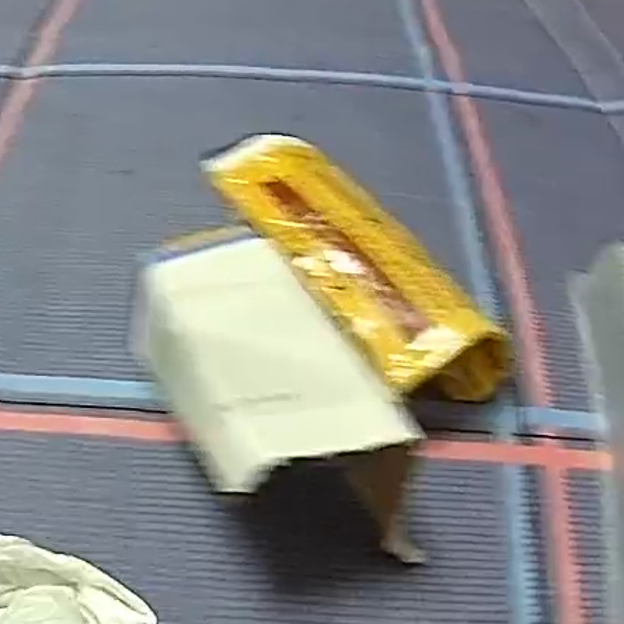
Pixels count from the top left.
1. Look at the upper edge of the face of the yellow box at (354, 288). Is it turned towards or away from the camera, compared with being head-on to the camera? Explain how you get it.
Normal (right, down, forward): x=0.02, y=-0.65, z=-0.76
Result: away
